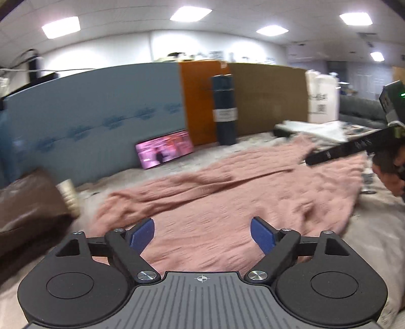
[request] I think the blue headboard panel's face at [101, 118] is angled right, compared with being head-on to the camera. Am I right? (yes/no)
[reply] yes
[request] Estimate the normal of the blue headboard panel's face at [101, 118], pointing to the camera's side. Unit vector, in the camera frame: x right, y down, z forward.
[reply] [0.65, 0.17, -0.74]
